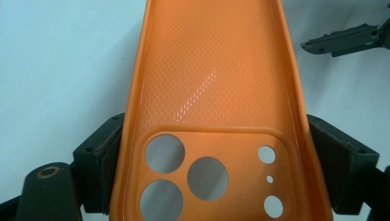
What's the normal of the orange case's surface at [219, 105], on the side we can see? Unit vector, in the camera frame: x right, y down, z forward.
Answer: (0.03, -0.40, -0.92)
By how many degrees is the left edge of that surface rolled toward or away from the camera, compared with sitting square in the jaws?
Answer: 2° toward.
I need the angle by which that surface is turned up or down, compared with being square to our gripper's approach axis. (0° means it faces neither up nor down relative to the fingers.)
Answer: 41° up.
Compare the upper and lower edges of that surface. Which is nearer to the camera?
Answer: Lower.
